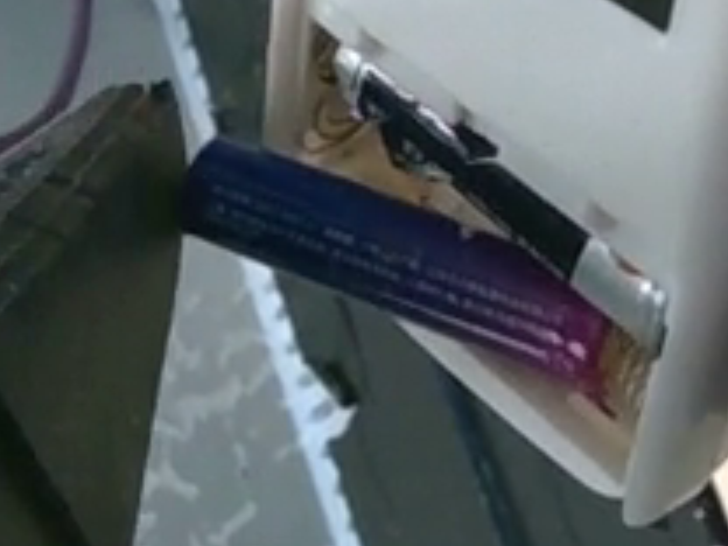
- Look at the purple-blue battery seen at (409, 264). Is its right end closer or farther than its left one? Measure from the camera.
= Closer.
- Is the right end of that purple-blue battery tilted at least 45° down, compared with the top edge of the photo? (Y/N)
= N
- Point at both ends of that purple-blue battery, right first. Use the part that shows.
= (633, 356) and (187, 172)
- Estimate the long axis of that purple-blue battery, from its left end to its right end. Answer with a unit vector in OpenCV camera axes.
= [0.85, 0.36, -0.40]
